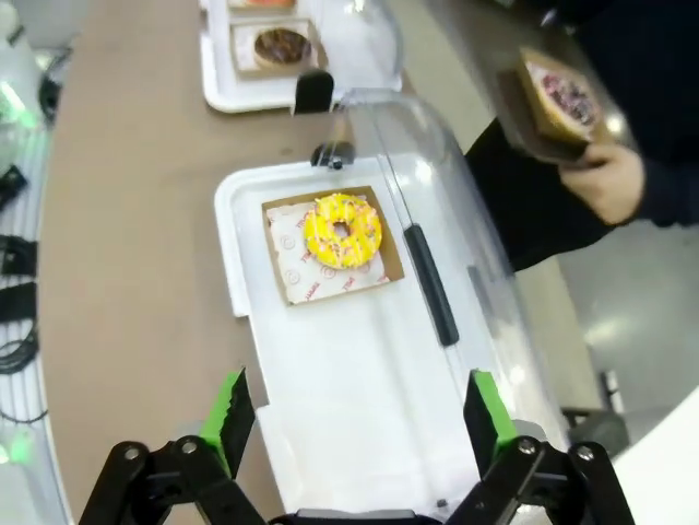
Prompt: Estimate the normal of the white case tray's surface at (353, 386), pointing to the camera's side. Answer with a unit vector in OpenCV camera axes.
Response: [0.24, -0.36, -0.90]

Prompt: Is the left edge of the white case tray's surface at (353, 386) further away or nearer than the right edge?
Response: nearer

